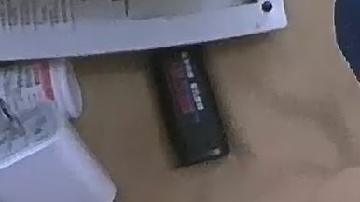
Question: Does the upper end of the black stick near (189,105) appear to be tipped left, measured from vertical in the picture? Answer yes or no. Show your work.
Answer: Ends: upper (173,46); lower (205,165)
Result: Yes.

